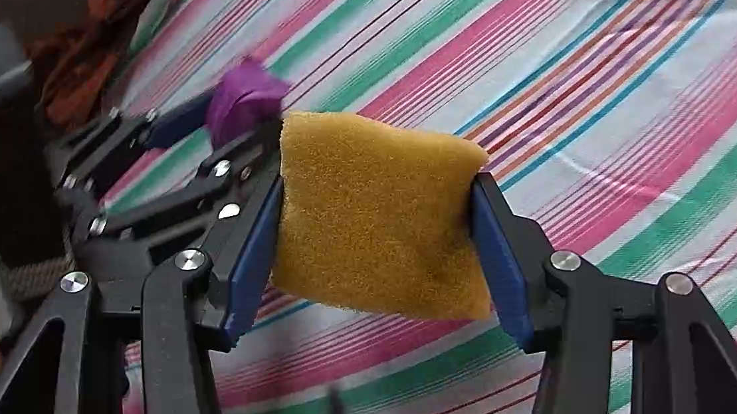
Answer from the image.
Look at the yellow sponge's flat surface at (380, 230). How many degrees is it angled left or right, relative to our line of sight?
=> 1° right
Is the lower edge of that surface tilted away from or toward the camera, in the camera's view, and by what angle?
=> 15° away
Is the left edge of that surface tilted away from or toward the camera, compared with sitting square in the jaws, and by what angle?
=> 0°
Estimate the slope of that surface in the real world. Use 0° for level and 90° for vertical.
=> 33°
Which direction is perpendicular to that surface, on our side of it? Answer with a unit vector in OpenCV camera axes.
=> (-0.01, 0.20, -0.98)
